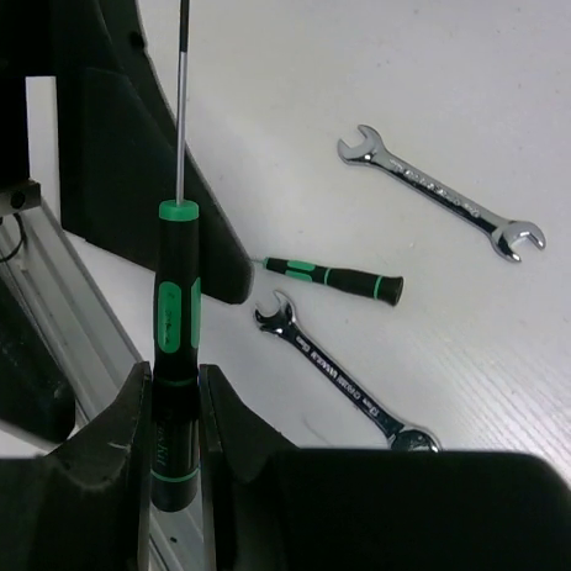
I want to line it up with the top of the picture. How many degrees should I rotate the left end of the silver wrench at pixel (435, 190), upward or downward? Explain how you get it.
Ends: left (343, 133); right (538, 253)
Result: Turn it 32 deg downward

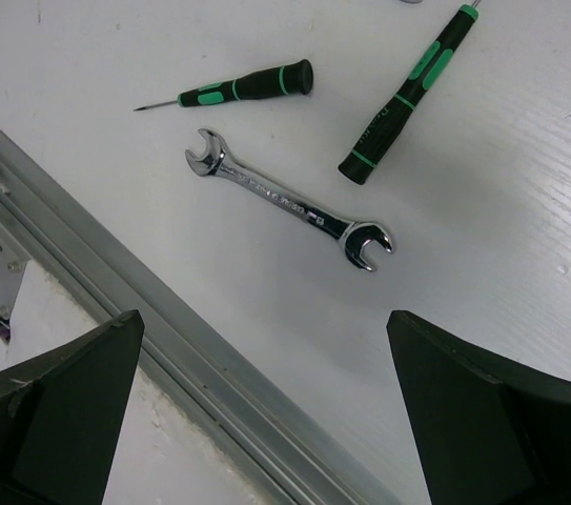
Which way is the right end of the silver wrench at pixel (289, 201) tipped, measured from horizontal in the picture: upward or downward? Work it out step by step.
Ends: right (389, 257); left (189, 145)
Result: Downward

